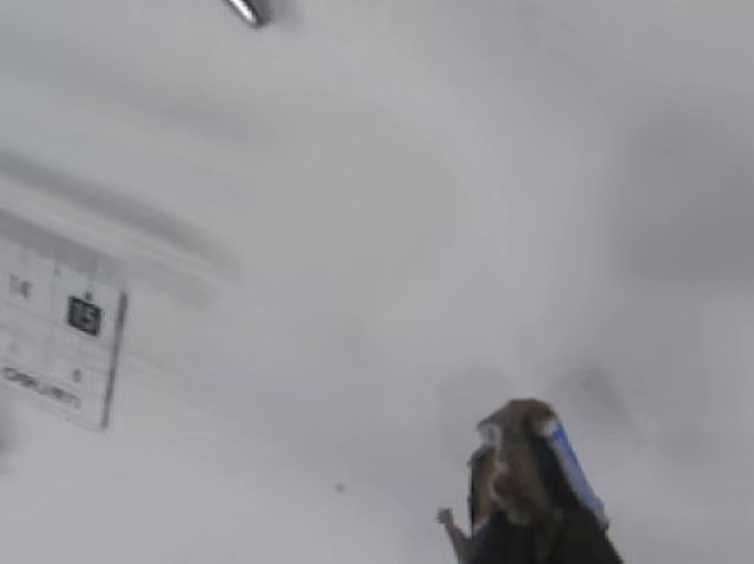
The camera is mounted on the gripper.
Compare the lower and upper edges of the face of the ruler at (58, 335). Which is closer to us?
Upper.

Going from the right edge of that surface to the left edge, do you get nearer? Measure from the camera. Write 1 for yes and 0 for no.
0

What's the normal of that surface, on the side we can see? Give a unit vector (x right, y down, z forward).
x=-0.36, y=0.32, z=-0.88

